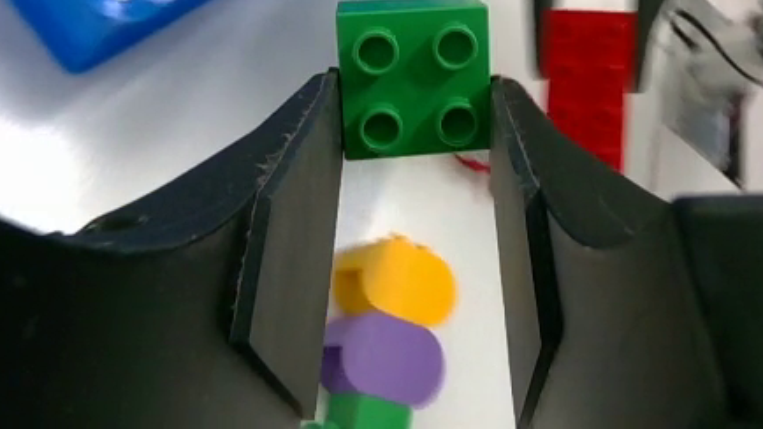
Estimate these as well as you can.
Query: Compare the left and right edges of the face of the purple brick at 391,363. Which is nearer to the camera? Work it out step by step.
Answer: Normal (right, down, forward): (0.56, -0.18, -0.81)
Result: the left edge
